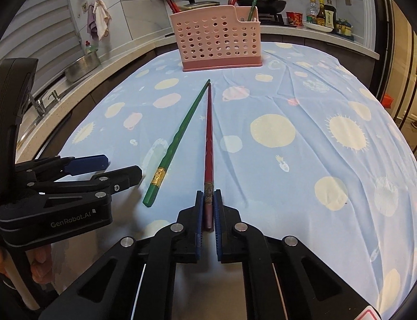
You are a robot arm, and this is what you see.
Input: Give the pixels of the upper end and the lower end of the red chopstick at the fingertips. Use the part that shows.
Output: (209, 82) and (208, 231)
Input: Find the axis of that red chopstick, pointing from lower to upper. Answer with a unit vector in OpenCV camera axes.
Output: (0.01, -0.76, 0.65)
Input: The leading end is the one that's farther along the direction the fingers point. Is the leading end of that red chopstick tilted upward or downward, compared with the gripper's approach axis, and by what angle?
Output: 33° up
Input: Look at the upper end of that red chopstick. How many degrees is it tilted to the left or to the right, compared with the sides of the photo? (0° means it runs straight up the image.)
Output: 1° right
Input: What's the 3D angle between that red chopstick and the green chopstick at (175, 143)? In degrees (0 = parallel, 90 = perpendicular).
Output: 13°
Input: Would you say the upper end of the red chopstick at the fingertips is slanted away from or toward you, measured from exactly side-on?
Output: away
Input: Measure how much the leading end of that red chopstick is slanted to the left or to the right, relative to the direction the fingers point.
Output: 0°
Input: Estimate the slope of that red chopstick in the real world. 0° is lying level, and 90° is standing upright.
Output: 2°
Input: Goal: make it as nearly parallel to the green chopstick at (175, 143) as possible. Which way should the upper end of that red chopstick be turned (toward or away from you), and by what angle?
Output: turn it 5° toward me
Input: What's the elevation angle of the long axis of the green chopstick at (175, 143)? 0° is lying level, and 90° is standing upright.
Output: 1°
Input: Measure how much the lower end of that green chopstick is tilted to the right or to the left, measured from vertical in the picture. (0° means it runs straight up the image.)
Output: 26° left
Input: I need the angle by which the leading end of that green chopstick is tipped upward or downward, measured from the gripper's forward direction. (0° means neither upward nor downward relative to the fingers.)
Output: 36° up
